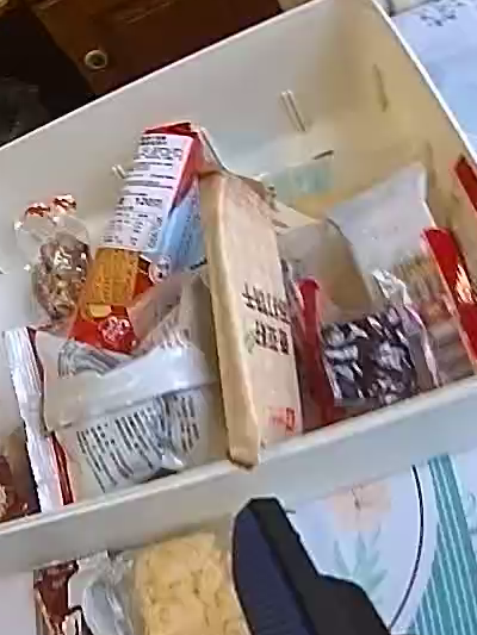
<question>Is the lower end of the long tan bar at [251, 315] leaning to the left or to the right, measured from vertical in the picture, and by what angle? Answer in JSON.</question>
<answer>{"direction": "right", "degrees": 7}</answer>
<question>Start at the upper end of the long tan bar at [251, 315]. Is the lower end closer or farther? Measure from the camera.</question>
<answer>closer</answer>
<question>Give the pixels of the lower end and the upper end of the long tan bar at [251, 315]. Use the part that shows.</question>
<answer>[267, 463] and [230, 168]</answer>
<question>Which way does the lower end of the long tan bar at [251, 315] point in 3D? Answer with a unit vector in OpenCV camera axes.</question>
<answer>[0.11, 0.94, -0.31]</answer>
